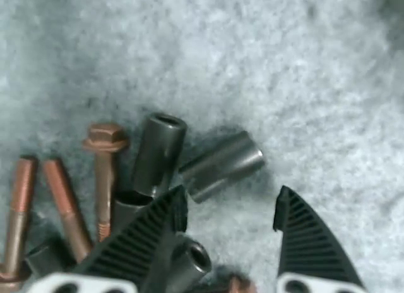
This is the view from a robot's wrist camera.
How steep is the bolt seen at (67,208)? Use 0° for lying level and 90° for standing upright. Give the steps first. Ends: upper (50,159); lower (85,259)
Axis, lower to upper (right, down, forward): x=-0.27, y=-0.95, z=-0.14
Up: x=-0.17, y=0.24, z=-0.96
Result: 3°.
